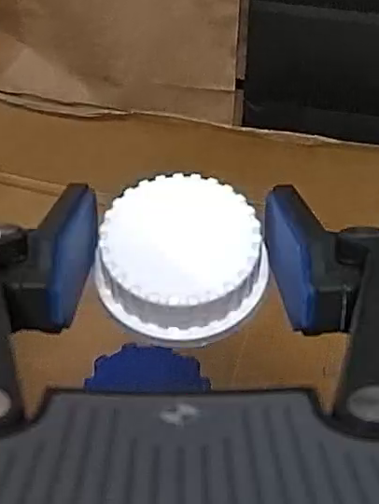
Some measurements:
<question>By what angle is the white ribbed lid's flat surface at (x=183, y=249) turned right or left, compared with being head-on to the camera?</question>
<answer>1 degree left</answer>
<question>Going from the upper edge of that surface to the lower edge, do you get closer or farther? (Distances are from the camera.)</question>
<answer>closer</answer>
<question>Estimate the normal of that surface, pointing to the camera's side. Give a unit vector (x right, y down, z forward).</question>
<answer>(0.00, -0.54, -0.84)</answer>
